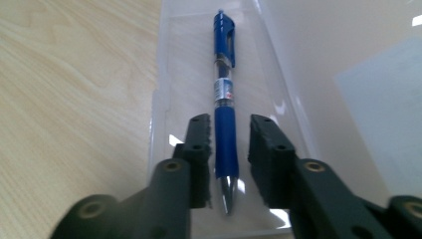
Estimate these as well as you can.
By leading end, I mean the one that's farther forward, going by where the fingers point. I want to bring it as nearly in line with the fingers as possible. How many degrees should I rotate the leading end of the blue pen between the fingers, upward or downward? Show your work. Ends: upper <223, 10>; lower <227, 214>
Axis, lower to upper (right, down, forward): [0.02, -0.86, 0.51]
Fingers: [-0.01, -0.31, 0.95]
Result: Turn it downward by 42°.
